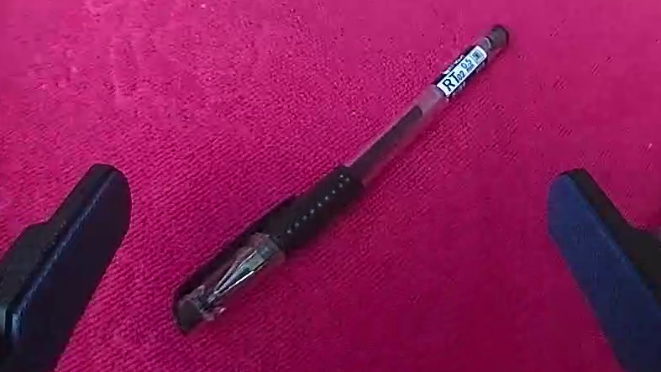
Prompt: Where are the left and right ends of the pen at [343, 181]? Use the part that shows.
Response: [170, 319] and [508, 31]

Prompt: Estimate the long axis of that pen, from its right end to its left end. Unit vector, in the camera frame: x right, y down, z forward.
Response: x=-0.71, y=0.61, z=-0.36

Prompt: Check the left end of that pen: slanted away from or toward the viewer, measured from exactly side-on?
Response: Toward the viewer.

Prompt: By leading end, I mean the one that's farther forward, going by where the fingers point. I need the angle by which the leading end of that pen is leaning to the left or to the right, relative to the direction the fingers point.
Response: To the right by 49°.

